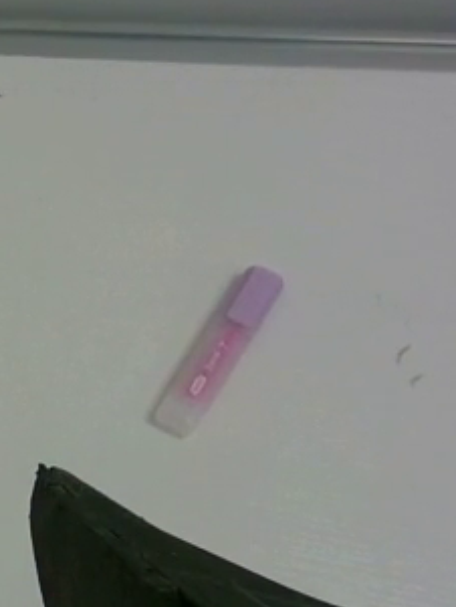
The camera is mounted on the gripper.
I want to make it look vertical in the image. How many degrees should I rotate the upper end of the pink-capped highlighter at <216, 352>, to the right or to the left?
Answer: Turn it left by 33 deg
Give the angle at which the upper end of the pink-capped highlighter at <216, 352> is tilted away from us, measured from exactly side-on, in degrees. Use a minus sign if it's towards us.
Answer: 25
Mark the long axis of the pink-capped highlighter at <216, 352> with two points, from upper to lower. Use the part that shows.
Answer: <270, 270> and <166, 431>
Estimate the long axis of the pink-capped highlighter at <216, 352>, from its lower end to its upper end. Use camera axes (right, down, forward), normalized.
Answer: [0.45, -0.76, 0.47]
